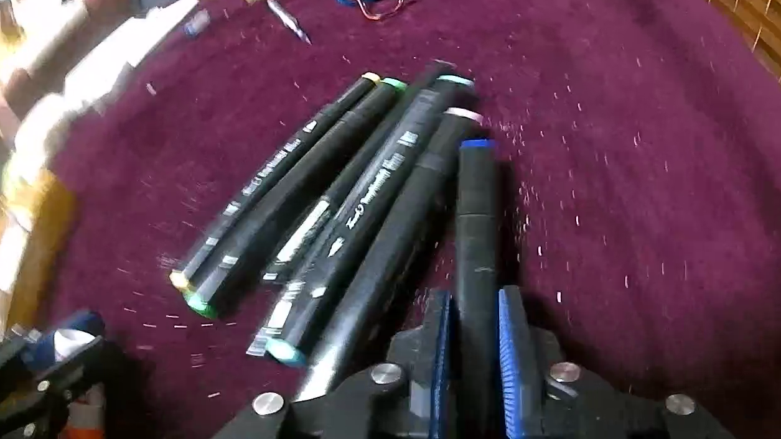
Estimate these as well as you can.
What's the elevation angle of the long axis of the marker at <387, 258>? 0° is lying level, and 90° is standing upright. 2°
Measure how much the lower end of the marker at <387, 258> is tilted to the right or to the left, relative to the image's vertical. to the left by 28°
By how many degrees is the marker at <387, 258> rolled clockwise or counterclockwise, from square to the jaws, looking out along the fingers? clockwise by 31°
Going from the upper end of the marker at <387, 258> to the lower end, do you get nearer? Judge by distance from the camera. yep
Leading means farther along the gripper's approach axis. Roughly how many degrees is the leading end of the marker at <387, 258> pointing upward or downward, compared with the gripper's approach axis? upward by 44°
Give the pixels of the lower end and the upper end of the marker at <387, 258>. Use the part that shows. <310, 407> and <470, 110>
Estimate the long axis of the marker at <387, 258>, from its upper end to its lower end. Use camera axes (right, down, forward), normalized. x=-0.47, y=0.80, z=-0.37
